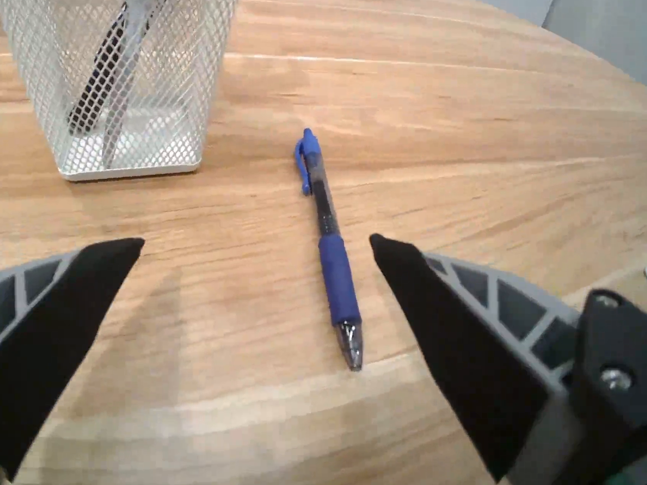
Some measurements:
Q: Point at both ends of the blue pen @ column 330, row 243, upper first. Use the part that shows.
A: column 304, row 128 and column 357, row 370
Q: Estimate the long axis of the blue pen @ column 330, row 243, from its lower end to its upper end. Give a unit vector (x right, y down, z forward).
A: x=-0.15, y=-0.76, z=0.63
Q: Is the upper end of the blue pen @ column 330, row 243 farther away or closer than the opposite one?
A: Farther away
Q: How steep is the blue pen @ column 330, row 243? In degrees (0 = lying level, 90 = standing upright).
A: 1 degree
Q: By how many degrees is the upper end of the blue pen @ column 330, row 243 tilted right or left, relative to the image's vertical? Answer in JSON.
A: {"direction": "left", "degrees": 12}
